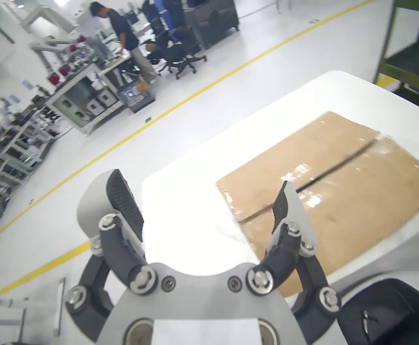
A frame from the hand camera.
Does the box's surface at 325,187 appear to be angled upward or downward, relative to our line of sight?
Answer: up
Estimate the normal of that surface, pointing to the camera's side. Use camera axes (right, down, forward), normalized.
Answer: [-0.38, -0.51, -0.77]
